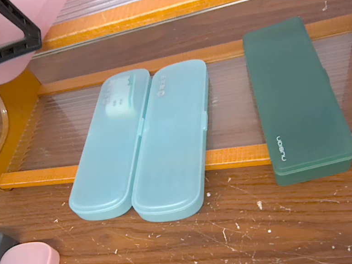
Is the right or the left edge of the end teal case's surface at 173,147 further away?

left

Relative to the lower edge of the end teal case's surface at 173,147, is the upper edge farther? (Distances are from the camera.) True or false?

true

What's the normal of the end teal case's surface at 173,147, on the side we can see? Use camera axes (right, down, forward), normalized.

x=-0.32, y=-0.69, z=-0.65

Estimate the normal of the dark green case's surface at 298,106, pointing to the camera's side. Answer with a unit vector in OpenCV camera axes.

x=-0.33, y=-0.68, z=-0.65

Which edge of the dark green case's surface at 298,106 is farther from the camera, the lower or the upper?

upper

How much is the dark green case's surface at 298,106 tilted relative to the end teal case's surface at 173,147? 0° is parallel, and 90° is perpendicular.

1 degree

